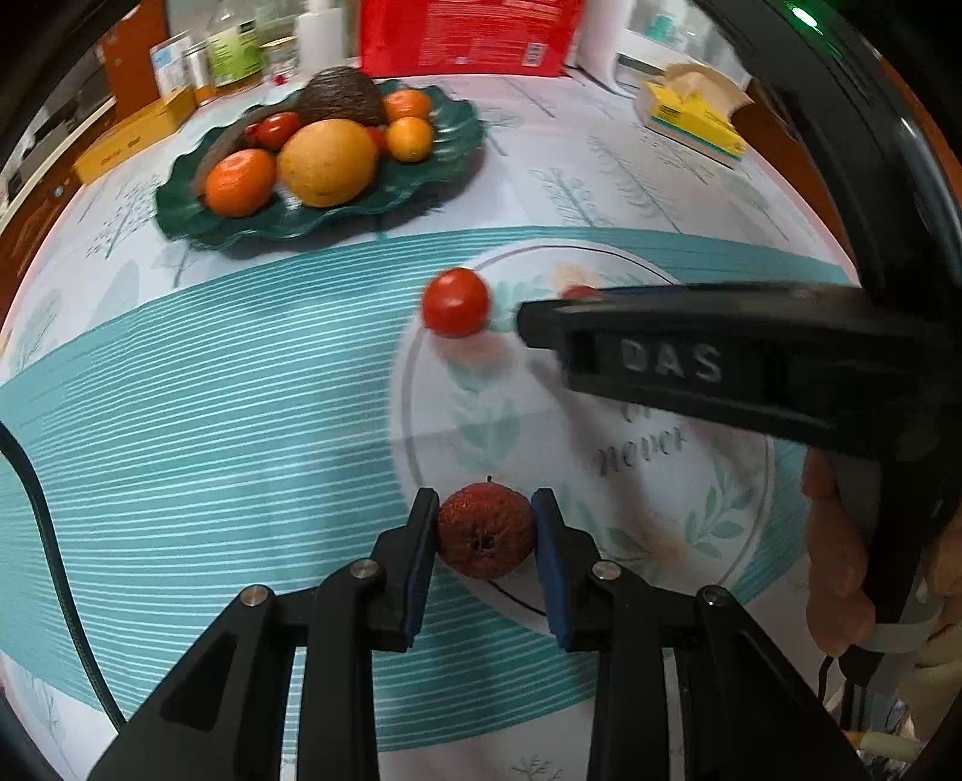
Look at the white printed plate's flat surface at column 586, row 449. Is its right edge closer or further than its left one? Further.
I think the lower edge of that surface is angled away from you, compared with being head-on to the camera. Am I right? No.
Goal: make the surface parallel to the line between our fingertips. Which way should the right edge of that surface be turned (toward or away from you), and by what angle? Turn it toward me by 7 degrees.
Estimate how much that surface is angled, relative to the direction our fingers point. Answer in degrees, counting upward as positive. 38
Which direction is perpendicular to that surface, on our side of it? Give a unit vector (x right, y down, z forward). [0.13, -0.43, -0.89]
